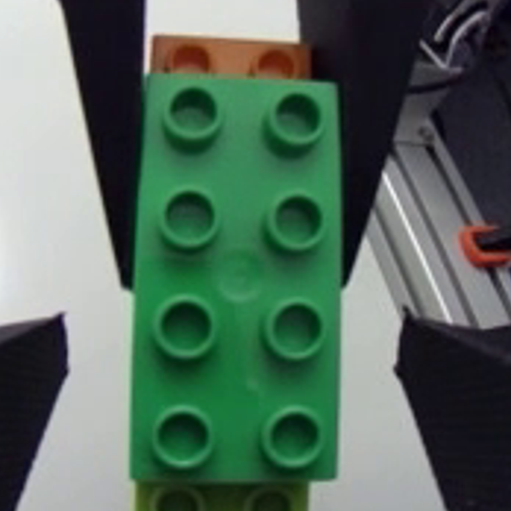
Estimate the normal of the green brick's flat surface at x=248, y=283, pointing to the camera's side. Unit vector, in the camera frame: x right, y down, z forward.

(0.08, -0.10, -0.99)

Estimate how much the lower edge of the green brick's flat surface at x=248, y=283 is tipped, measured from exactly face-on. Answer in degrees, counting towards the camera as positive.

3

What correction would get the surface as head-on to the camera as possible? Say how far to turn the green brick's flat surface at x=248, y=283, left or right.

Turn it left by 4 deg

